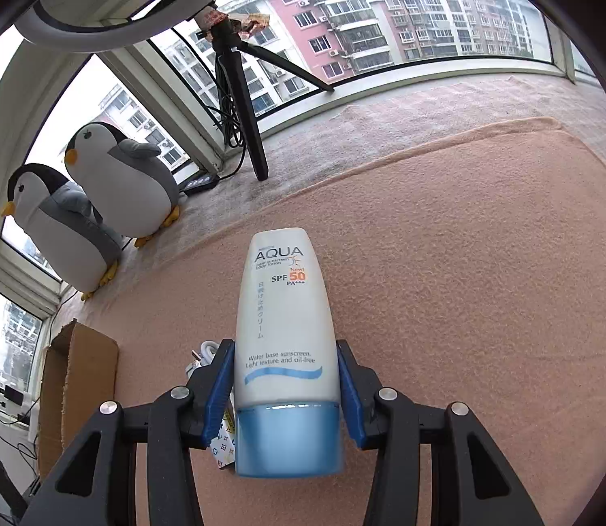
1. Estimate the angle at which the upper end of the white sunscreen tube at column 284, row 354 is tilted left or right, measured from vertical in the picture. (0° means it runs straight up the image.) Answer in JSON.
{"direction": "left", "degrees": 1}
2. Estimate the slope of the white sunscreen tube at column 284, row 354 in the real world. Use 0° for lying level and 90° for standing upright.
4 degrees.
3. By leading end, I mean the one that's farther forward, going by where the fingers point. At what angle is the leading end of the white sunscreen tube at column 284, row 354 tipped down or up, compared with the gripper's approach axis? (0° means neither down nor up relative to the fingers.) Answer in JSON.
{"direction": "up", "degrees": 38}
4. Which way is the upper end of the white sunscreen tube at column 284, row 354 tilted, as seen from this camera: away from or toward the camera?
Away.
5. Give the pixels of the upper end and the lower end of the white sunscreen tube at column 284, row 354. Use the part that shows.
column 283, row 228 and column 285, row 478
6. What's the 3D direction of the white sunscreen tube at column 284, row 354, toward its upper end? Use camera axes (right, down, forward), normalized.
[-0.06, -0.75, 0.66]
